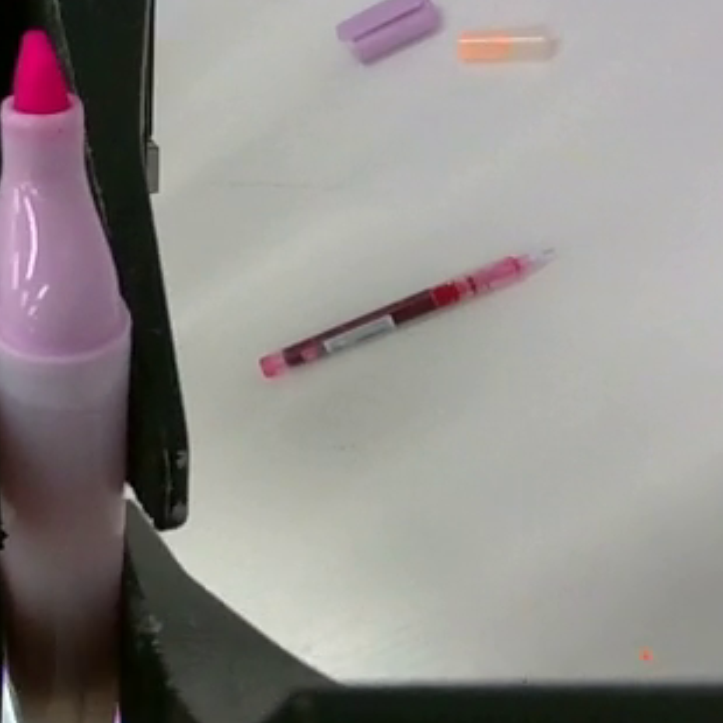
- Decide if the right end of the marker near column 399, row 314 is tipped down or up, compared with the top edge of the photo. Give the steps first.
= Ends: right column 551, row 252; left column 261, row 370
Result: Up.
